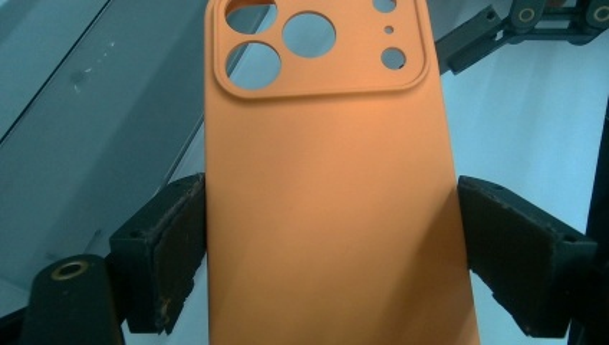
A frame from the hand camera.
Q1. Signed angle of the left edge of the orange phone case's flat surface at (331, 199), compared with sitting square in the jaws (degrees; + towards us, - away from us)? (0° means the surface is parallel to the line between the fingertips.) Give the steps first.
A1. Normal (right, down, forward): [0.01, -0.13, -0.99]
Line between the fingertips: [1.00, 0.00, 0.00]
Result: 1

